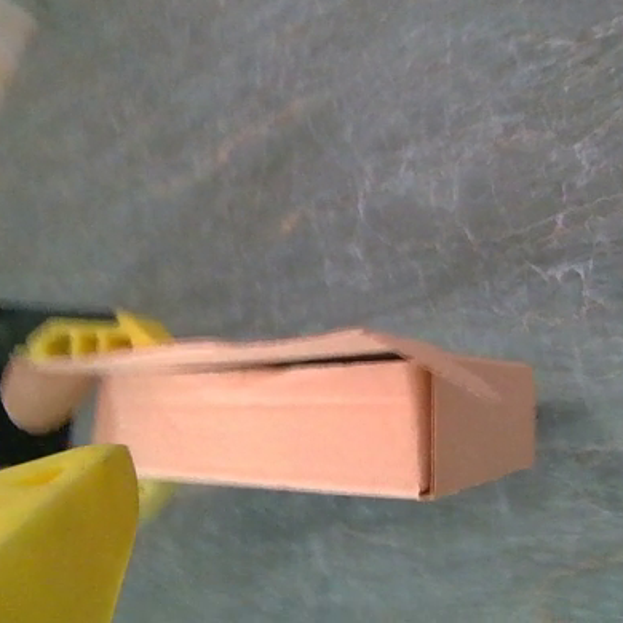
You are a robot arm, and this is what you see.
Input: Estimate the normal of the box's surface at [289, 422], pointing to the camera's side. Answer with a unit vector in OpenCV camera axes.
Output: x=-0.61, y=-0.08, z=-0.79
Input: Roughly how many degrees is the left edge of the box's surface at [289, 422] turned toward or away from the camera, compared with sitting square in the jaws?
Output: 30° away
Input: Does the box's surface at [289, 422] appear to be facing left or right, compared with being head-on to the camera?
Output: Left
